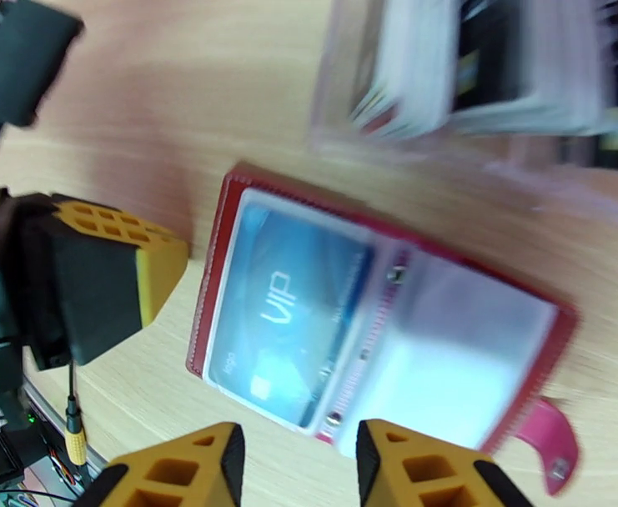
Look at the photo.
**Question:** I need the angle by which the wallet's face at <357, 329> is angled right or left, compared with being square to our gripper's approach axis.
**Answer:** 21° left

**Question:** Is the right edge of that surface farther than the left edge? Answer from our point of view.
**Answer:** no

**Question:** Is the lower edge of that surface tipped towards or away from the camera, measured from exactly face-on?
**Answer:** away

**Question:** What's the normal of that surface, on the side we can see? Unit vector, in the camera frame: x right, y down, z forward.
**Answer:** (-0.31, 0.15, -0.94)

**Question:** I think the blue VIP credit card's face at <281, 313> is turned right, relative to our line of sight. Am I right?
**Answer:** no

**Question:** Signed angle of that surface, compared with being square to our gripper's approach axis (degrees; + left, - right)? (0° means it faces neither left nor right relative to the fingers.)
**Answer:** 20

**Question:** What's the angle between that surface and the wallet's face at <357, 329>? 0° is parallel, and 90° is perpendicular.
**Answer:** 1°

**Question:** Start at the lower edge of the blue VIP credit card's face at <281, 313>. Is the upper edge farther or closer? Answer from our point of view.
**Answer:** closer

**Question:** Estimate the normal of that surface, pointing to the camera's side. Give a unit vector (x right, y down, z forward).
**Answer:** (-0.30, 0.16, -0.94)

